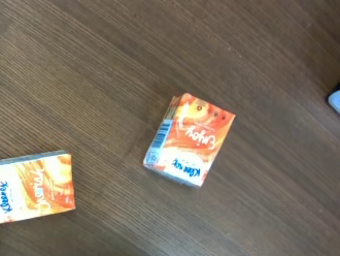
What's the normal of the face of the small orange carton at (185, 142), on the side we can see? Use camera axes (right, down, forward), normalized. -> (0.32, -0.09, -0.94)
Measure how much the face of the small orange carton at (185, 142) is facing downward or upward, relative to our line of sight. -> 3 deg up.
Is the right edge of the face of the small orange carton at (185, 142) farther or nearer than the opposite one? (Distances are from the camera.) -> Farther.
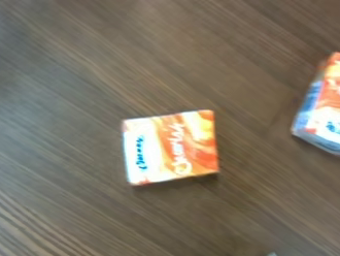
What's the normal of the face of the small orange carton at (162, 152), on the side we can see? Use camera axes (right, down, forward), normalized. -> (0.14, -0.10, -0.98)
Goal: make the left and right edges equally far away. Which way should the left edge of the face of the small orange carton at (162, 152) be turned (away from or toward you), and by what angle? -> Turn it 7 deg away from me.
